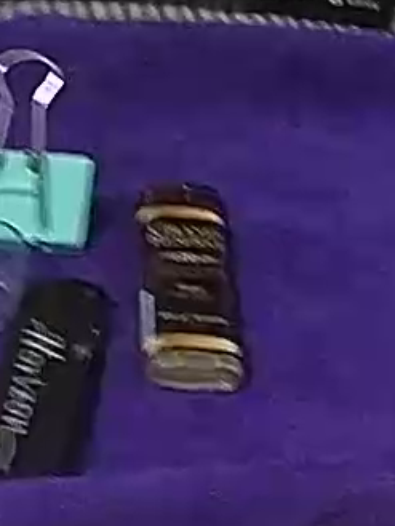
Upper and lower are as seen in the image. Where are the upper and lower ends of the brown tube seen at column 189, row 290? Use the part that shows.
column 178, row 182 and column 199, row 398
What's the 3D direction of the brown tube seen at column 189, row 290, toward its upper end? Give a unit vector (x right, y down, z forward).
[-0.07, -0.61, 0.79]
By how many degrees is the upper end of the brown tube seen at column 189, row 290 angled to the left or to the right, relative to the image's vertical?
6 degrees left.
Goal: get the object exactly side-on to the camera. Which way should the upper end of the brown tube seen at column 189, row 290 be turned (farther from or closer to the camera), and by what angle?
Turn it 51 degrees closer to the camera.
